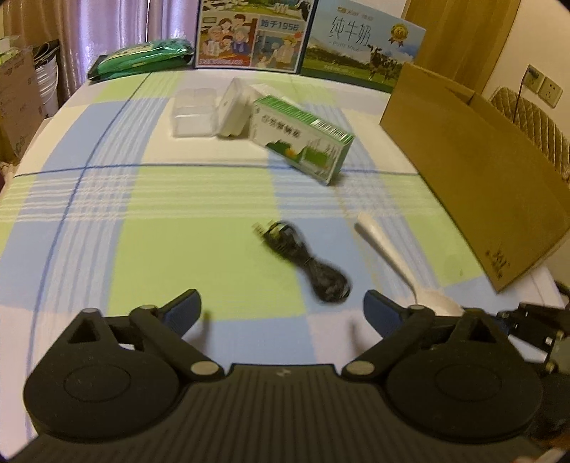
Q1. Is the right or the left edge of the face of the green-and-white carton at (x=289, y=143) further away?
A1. Left.

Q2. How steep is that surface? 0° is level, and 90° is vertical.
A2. 88 degrees.

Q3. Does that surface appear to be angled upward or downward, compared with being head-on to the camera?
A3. Down.

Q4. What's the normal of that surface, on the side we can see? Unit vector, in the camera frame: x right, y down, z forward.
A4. x=-0.52, y=0.59, z=-0.62

